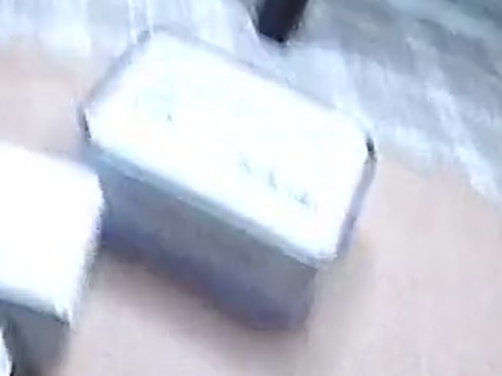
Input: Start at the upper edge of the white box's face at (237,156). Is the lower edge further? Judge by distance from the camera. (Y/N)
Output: N
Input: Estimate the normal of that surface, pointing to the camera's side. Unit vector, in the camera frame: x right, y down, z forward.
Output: x=0.31, y=-0.76, z=-0.57
